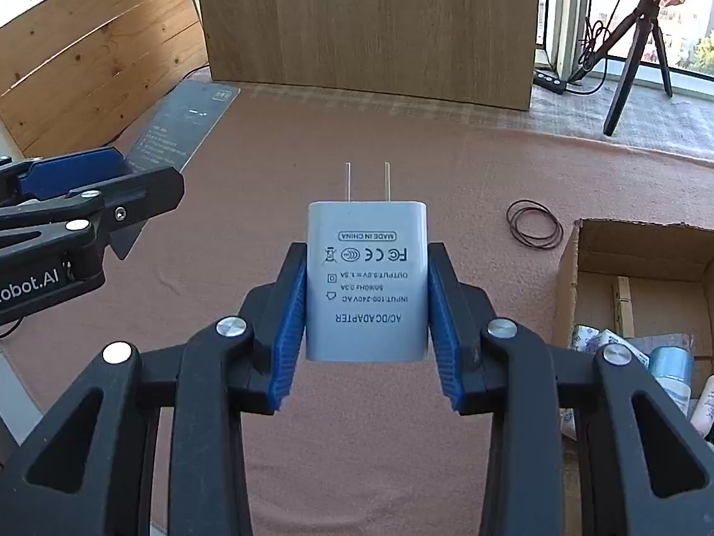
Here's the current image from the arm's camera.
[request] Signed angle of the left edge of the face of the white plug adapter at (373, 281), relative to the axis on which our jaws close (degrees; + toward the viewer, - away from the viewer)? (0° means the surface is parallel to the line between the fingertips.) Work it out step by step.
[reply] Normal (right, down, forward): [0.00, -0.13, -0.99]
Line between the fingertips: [1.00, 0.01, -0.02]
Result: 1
